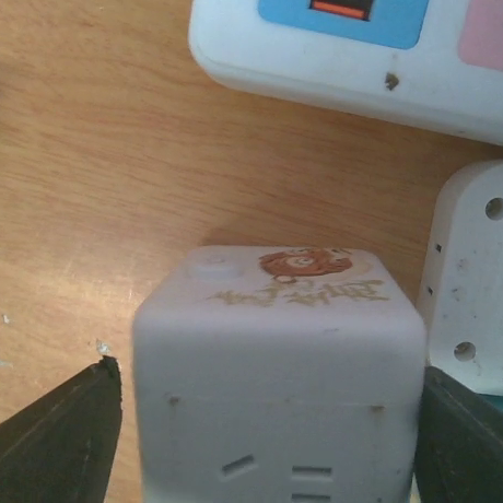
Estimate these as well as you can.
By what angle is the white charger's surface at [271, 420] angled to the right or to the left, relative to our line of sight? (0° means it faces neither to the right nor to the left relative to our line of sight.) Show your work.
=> Normal (right, down, forward): [-0.07, 0.25, -0.96]
Result: Left by 2°.
